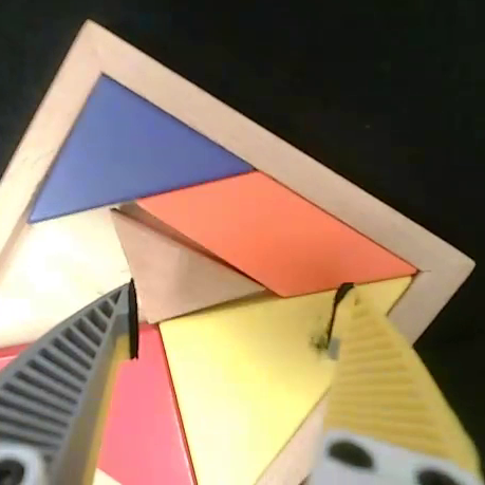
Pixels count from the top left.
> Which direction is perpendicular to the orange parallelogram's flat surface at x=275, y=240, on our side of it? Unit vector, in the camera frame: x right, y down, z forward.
[0.04, 0.20, -0.98]
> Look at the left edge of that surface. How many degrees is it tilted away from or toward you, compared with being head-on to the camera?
Toward by 6°.
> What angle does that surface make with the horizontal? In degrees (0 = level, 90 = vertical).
3°.
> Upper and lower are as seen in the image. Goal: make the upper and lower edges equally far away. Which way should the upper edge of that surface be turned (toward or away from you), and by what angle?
Turn it away from me by 11°.
